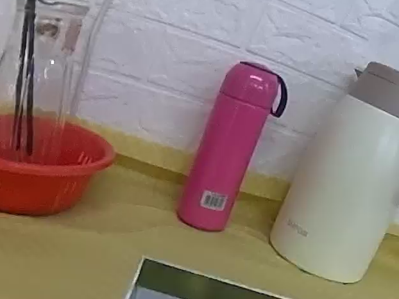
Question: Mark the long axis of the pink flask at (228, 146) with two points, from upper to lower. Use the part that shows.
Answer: (259, 65) and (200, 228)

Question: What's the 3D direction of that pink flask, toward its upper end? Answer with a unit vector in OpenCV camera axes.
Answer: x=0.31, y=-0.94, z=-0.15

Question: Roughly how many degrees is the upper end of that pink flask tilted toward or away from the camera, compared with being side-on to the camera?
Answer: Toward by 8°

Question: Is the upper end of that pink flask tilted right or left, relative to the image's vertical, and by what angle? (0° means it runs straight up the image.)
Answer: Right by 20°

